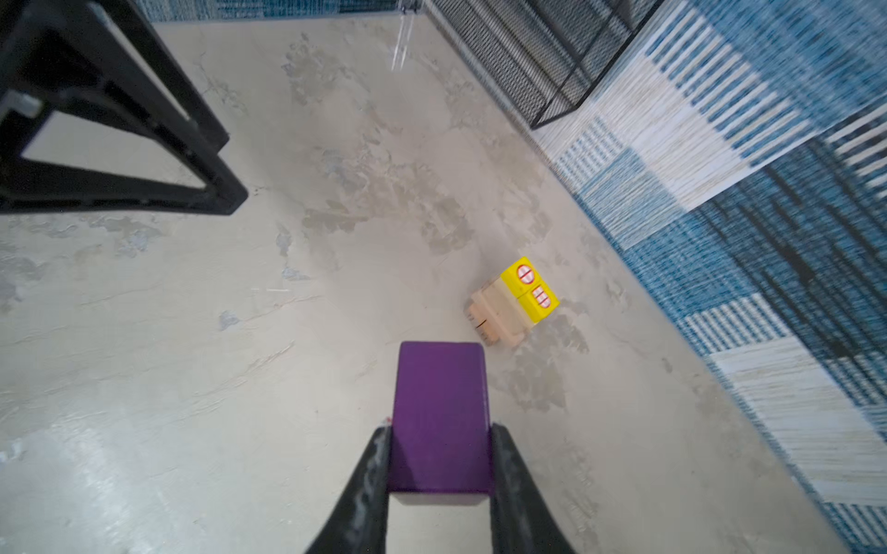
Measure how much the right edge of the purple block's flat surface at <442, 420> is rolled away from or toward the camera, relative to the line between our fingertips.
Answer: Away by 1°.
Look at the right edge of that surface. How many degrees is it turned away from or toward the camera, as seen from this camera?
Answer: Away by 2°.
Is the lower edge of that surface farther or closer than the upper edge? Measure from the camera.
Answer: Closer.
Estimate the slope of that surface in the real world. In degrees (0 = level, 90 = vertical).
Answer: 21°.
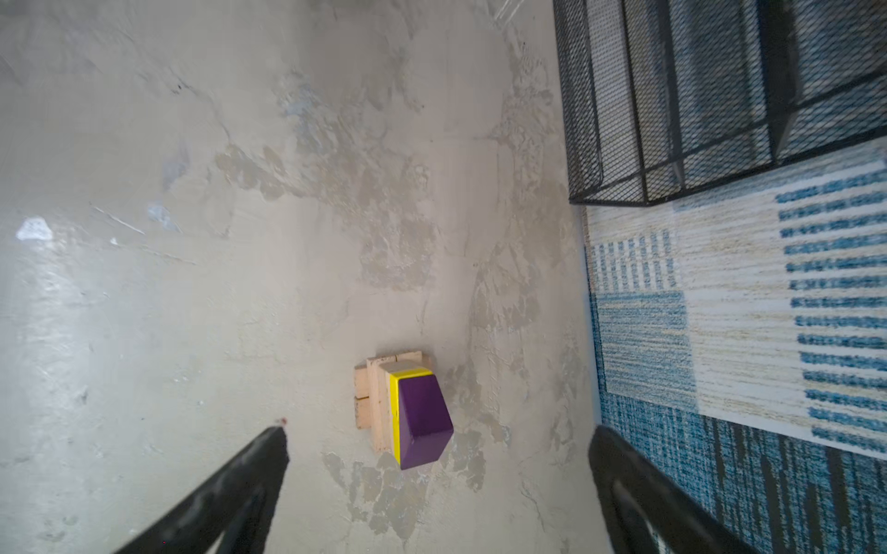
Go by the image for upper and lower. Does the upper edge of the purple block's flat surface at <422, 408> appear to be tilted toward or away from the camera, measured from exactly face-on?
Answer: Away.
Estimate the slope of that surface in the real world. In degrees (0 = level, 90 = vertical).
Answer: 43°.
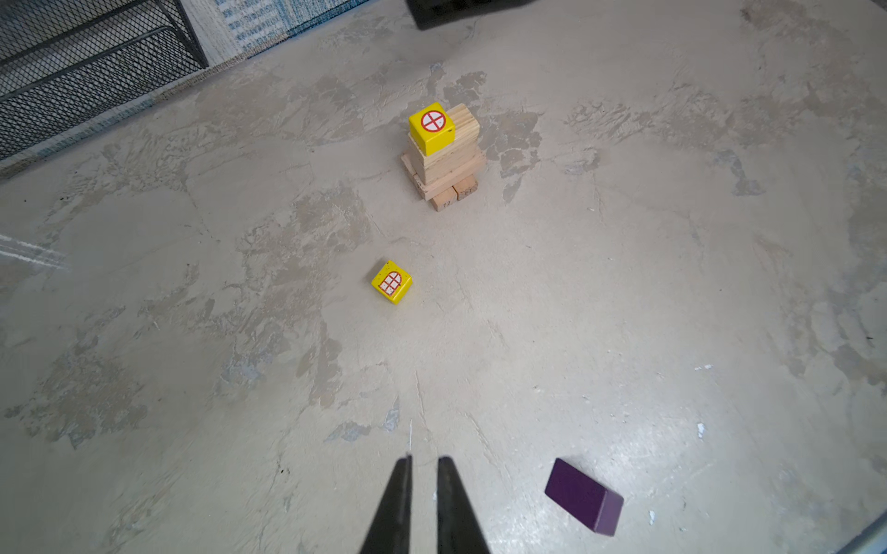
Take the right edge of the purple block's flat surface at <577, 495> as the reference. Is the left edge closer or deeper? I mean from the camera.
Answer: Deeper.
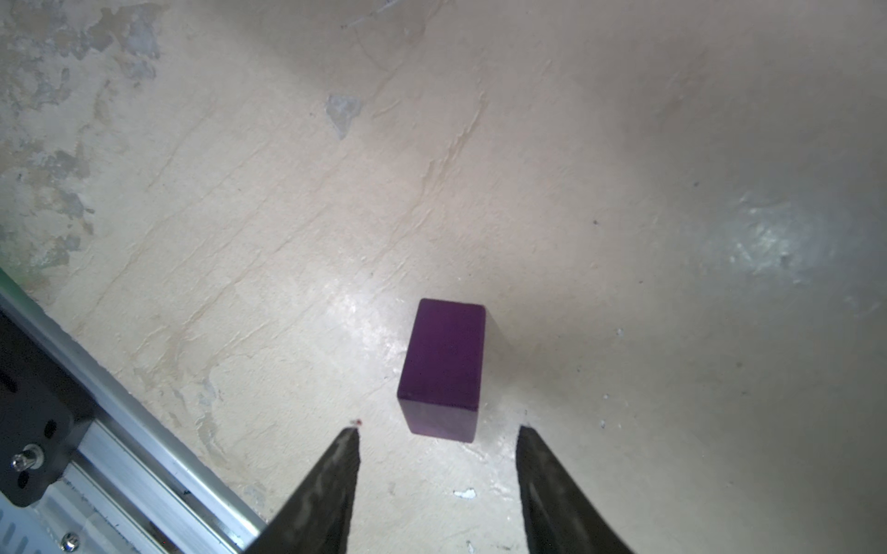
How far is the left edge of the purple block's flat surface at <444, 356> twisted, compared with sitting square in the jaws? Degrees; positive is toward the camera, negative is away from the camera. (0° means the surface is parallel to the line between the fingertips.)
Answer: -5
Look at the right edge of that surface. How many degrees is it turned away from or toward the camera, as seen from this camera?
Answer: Toward by 5°.
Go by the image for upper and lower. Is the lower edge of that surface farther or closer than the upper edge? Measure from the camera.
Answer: Closer.
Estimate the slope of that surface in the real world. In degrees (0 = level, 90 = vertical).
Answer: 48°.
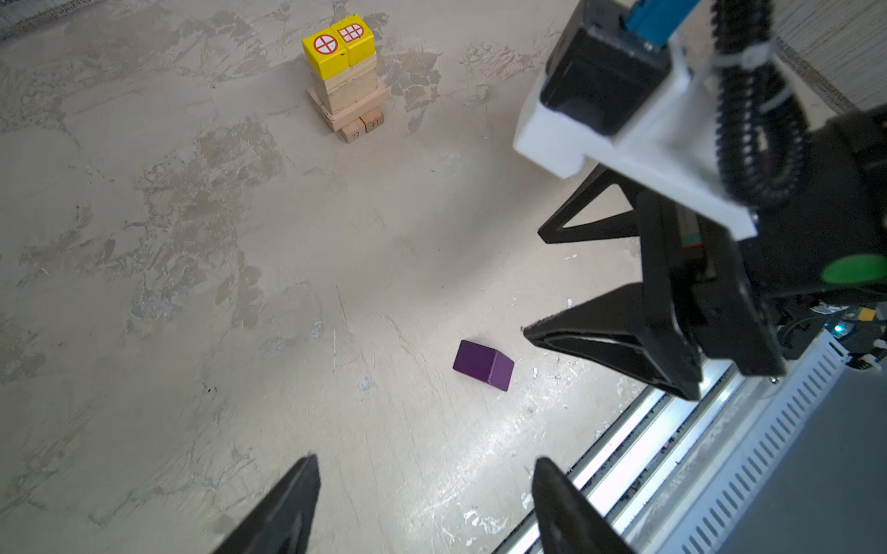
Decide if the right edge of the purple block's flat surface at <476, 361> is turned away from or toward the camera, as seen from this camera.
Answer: Toward.
